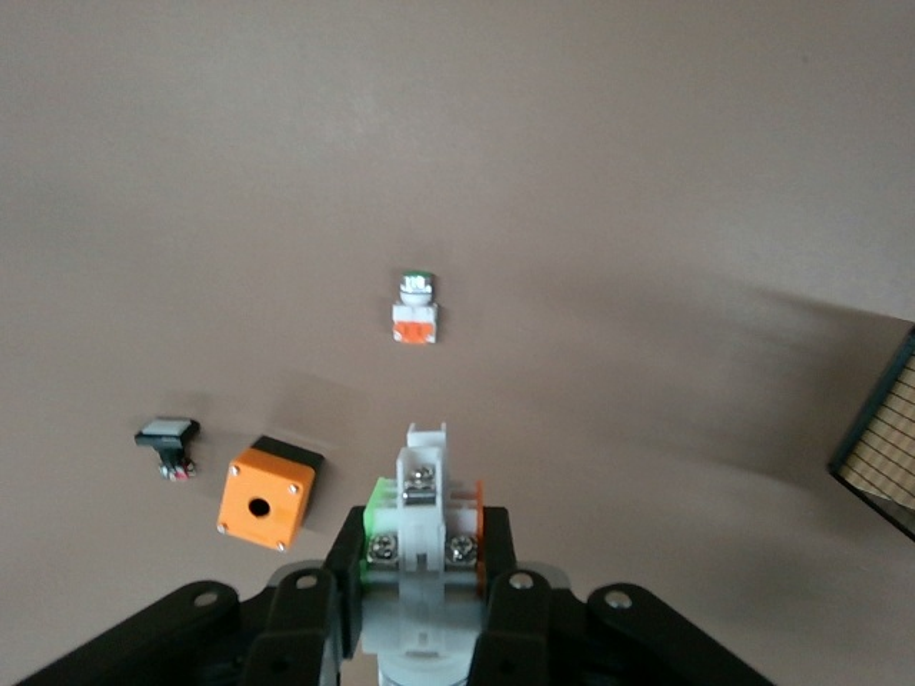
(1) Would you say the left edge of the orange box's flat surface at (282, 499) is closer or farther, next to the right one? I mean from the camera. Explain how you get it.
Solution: Normal (right, down, forward): [-0.09, 0.24, -0.97]
Result: farther
